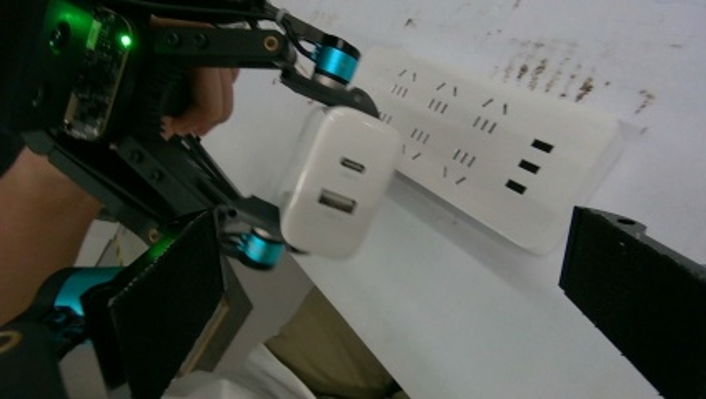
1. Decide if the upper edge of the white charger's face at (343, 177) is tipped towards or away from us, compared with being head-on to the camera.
Towards
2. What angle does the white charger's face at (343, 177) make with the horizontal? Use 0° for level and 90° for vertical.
56 deg
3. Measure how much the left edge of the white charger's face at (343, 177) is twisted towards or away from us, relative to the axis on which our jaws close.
Towards by 7 deg
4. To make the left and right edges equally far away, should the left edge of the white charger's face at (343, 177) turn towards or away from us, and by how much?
Turn it away from us by 6 deg
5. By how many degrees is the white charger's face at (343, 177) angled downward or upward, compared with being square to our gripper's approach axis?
Up by 4 deg
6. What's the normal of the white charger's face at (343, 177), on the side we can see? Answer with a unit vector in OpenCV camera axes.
x=0.13, y=0.24, z=-0.96
